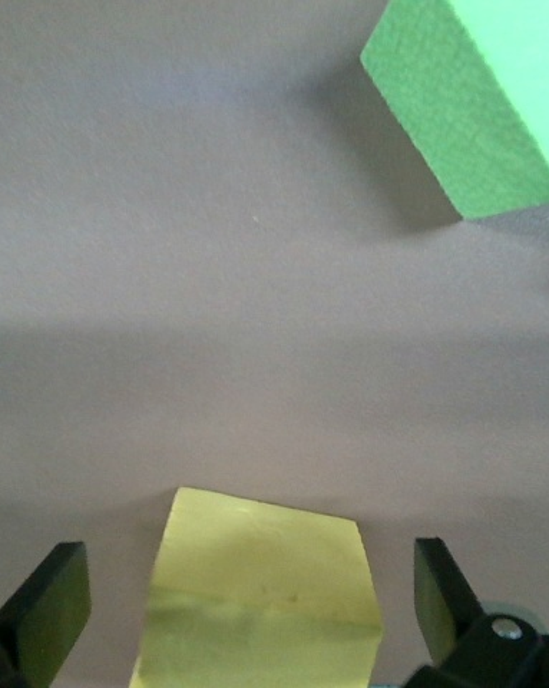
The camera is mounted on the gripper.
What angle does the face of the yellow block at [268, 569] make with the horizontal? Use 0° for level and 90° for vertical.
90 degrees

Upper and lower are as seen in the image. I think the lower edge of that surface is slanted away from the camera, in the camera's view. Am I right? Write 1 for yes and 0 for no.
0

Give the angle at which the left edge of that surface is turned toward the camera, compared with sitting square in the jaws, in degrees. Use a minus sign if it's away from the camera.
13

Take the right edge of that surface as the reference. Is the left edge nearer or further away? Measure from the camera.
nearer

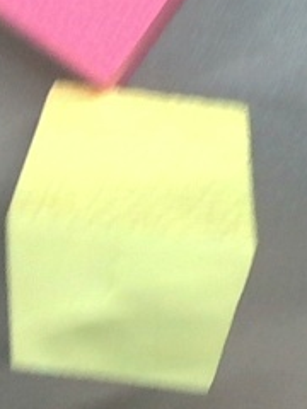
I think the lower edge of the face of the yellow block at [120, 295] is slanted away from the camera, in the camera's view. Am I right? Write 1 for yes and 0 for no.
1

